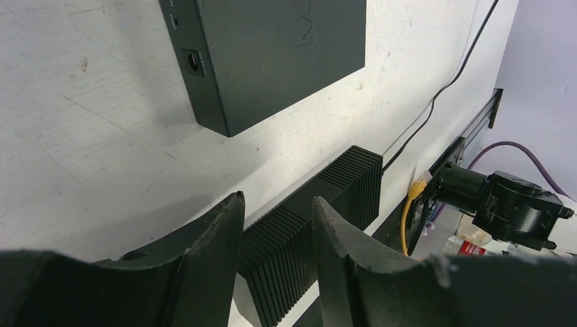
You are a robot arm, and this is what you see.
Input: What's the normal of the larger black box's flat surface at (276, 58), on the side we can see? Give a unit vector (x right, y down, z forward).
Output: (0.71, 0.31, -0.64)
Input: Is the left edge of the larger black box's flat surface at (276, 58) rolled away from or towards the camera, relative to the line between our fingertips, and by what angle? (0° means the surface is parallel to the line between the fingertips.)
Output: towards the camera by 46 degrees
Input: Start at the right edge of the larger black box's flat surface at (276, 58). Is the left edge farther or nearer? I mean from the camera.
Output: nearer
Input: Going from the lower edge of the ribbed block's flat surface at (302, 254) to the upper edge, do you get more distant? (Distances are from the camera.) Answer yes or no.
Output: no
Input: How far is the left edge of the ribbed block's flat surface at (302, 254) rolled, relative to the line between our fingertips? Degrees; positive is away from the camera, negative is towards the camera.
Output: -45
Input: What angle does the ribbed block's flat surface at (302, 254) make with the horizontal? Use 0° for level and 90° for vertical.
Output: 1 degree
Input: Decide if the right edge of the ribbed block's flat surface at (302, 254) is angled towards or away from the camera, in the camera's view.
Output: away from the camera
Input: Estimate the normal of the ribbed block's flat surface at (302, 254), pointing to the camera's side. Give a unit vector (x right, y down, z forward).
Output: (0.71, 0.32, -0.63)
